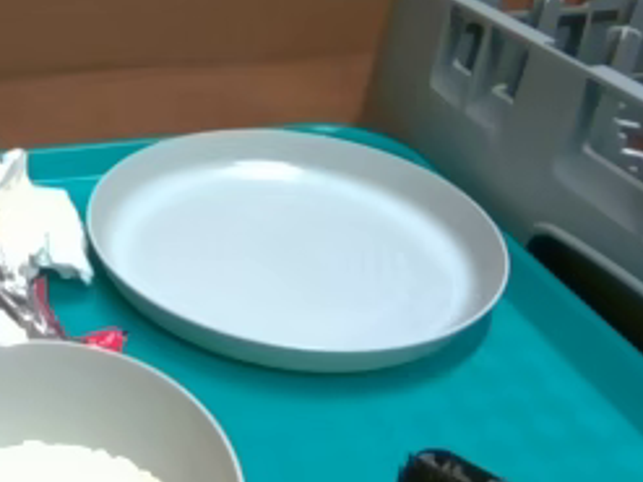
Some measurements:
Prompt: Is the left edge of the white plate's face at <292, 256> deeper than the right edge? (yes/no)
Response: No

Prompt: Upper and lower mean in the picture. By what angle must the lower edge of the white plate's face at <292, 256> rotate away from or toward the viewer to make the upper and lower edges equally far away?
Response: Turn it away from the viewer by 54 degrees

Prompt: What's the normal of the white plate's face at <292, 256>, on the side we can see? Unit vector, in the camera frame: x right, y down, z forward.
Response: x=0.16, y=-0.81, z=-0.56

